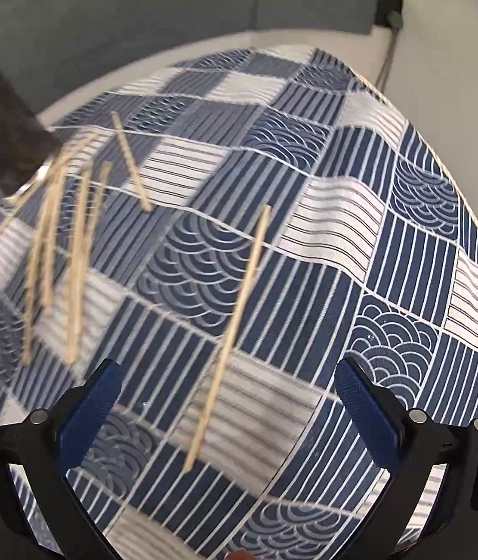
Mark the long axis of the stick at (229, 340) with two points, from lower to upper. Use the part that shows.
(186, 473) and (268, 205)
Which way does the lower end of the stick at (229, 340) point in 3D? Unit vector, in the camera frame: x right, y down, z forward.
[-0.28, 0.92, -0.28]
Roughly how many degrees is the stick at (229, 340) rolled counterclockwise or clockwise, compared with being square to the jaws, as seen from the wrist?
19° clockwise
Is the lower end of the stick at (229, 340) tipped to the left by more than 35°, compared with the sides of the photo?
No
